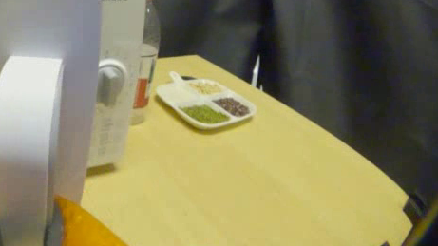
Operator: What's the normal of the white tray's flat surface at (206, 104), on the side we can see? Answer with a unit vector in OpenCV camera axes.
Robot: x=0.33, y=-0.78, z=-0.53
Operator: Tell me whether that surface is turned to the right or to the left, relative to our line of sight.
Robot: To the right
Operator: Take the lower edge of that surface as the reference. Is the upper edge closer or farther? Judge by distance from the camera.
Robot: Farther
